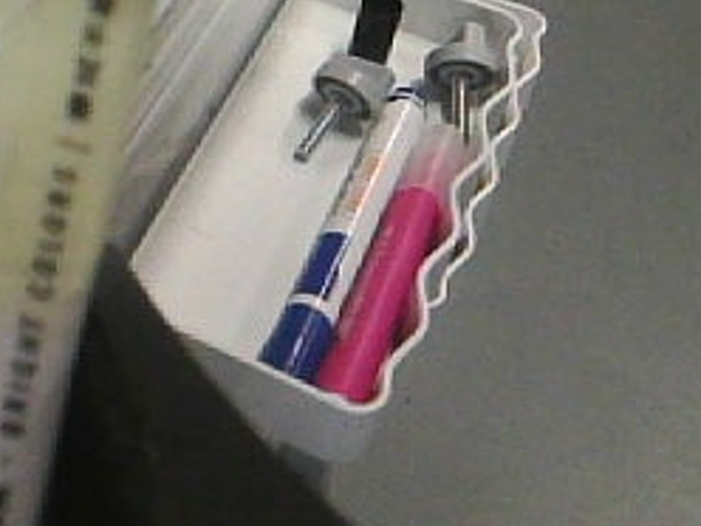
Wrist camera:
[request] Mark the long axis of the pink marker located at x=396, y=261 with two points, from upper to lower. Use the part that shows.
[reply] x=452, y=126 and x=339, y=398
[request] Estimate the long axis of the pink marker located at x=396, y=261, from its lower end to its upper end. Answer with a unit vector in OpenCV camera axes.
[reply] (0.30, -0.65, 0.70)
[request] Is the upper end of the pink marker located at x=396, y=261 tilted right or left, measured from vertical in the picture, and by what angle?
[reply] 22 deg right
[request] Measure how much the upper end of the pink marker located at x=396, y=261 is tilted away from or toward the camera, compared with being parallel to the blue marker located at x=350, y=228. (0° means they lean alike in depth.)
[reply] 0 deg
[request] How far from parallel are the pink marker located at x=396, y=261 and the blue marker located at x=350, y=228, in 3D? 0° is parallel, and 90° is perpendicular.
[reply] 0 deg
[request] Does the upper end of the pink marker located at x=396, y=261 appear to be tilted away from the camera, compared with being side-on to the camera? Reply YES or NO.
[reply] YES
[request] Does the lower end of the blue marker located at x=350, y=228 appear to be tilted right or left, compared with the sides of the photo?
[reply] left
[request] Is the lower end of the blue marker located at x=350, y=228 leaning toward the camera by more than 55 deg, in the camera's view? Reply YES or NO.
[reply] NO
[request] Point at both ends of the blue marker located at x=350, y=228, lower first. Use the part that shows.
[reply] x=285, y=374 and x=414, y=85
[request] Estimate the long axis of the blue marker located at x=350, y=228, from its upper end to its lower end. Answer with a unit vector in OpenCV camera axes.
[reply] (-0.30, 0.65, -0.70)
